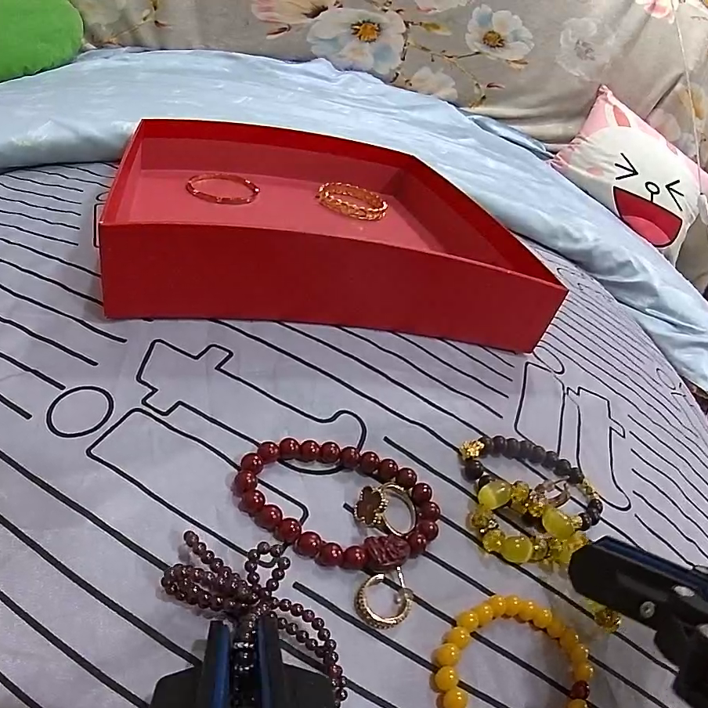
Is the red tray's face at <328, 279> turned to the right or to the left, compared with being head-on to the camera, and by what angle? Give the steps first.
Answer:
Normal (right, down, forward): [0.24, 0.66, -0.71]
Result: 15° right
